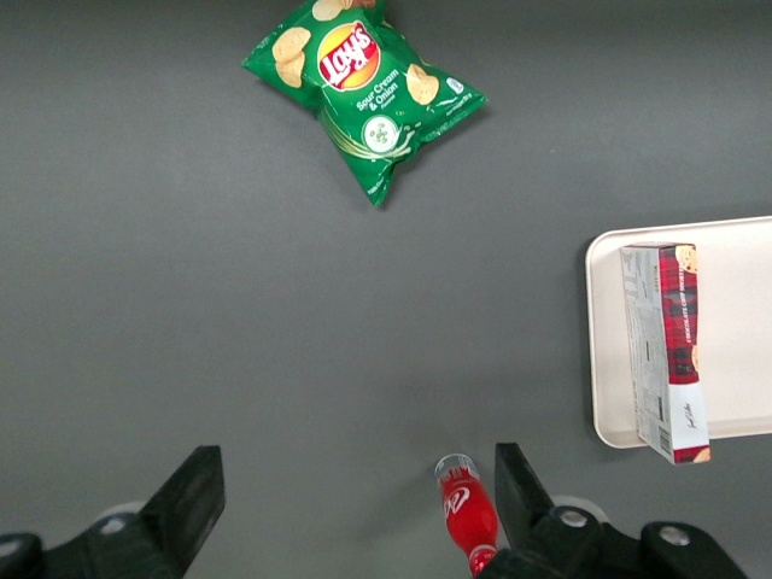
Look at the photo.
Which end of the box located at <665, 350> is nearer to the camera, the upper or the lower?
the upper end
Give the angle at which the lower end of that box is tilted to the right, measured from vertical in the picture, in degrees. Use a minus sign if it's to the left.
5
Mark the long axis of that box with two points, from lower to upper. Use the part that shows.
<673, 463> and <656, 242>
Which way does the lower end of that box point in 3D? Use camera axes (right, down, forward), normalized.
[0.14, 0.99, 0.08]
